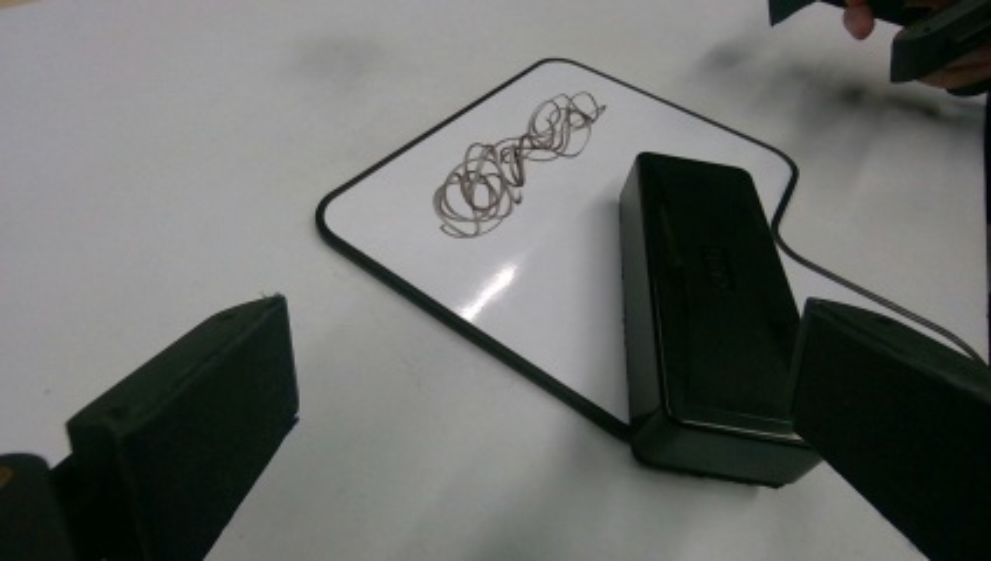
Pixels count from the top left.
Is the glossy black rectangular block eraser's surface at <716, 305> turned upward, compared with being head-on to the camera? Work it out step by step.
Normal (right, down, forward): [0.10, -0.65, -0.76]
Result: Yes.

